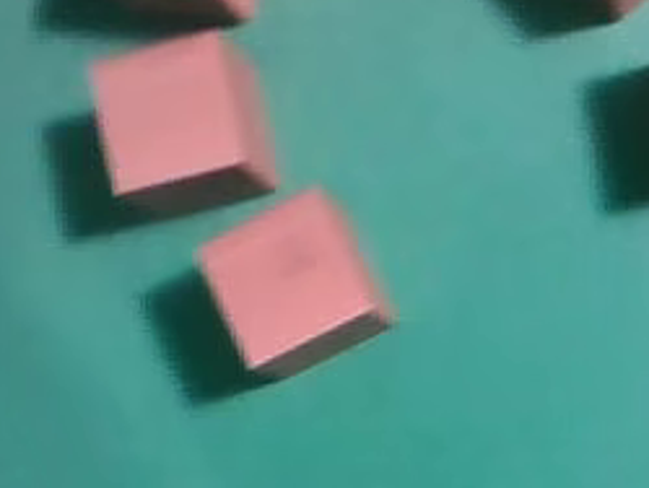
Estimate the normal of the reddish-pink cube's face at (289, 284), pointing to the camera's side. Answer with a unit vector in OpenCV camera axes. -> x=-0.23, y=-0.18, z=-0.96
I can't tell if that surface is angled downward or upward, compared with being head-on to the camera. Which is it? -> upward
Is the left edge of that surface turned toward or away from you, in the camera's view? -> away from me
